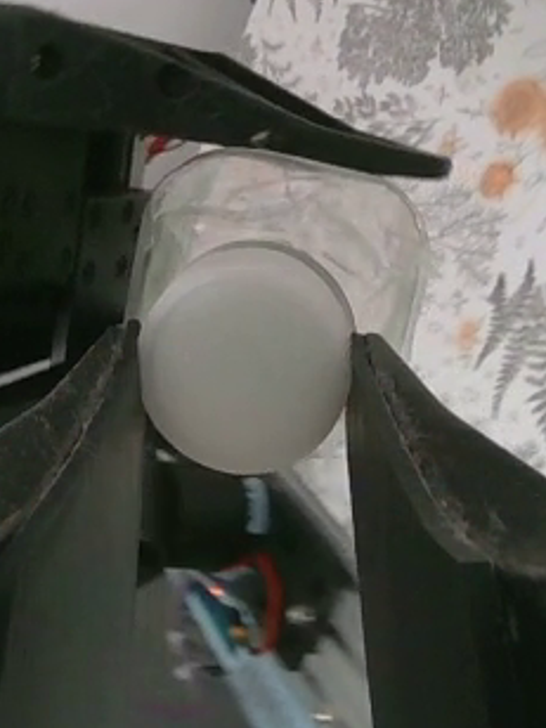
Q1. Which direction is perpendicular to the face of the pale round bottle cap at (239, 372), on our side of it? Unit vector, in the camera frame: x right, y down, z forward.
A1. (-0.02, 0.31, -0.95)

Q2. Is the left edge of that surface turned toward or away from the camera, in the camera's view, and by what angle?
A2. 3 degrees away from the camera

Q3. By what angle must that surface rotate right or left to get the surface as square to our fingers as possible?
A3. Turn it 2 degrees right

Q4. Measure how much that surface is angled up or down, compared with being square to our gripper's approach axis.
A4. 40 degrees up

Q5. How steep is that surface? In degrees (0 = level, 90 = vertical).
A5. 60 degrees

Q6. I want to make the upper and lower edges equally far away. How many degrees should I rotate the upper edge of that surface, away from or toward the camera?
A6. Turn it 19 degrees away from the camera

